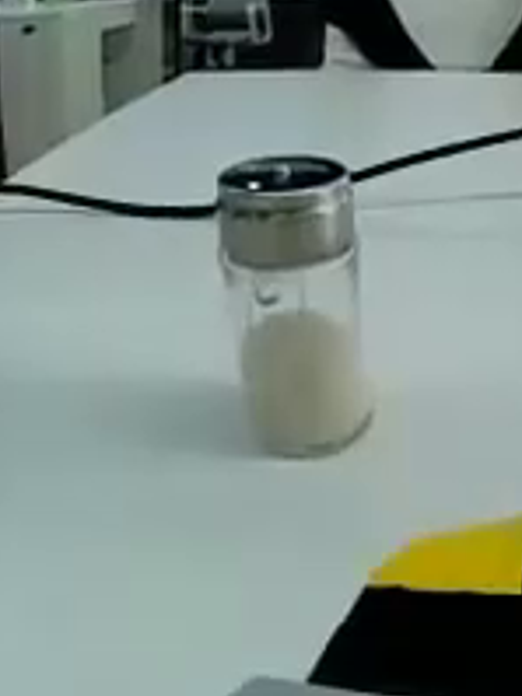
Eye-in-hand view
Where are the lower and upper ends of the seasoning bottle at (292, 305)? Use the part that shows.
(309, 454) and (288, 156)
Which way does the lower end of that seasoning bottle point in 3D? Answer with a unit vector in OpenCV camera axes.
x=0.08, y=0.89, z=0.45
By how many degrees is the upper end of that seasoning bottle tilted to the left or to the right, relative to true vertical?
3 degrees right
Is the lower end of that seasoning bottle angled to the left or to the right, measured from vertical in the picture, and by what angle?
4 degrees right
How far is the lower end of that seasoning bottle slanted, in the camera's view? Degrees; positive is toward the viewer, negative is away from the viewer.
-25
